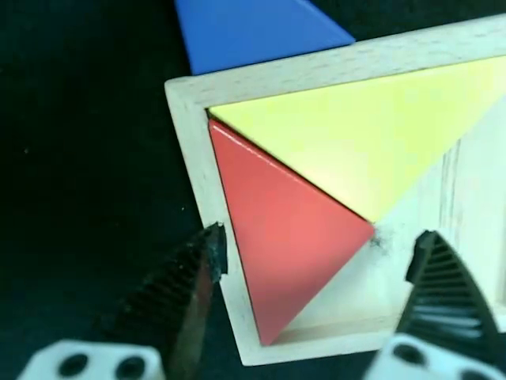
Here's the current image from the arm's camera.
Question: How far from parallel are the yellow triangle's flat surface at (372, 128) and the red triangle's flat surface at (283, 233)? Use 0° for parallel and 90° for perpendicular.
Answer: 2°

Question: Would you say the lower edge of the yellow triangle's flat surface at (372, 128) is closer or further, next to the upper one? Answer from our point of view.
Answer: further

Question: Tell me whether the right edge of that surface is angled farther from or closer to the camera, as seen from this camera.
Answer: farther

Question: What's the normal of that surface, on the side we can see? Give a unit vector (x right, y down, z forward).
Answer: [0.08, 0.40, -0.91]

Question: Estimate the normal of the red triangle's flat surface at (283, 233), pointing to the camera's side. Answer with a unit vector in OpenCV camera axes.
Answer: [0.05, 0.42, -0.90]

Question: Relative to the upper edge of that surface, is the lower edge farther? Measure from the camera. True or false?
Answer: true

